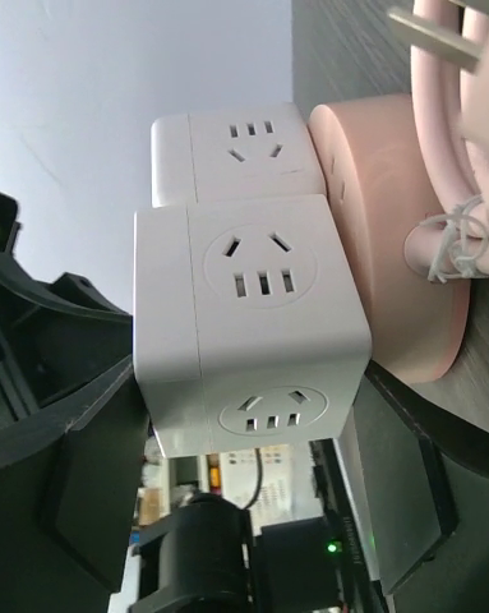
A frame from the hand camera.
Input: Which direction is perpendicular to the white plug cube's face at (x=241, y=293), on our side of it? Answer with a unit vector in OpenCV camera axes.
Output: x=-0.04, y=-0.58, z=-0.82
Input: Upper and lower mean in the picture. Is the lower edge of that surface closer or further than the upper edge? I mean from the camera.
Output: closer
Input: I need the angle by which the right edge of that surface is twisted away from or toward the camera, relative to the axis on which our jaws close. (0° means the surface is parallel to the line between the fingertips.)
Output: 1 degree toward
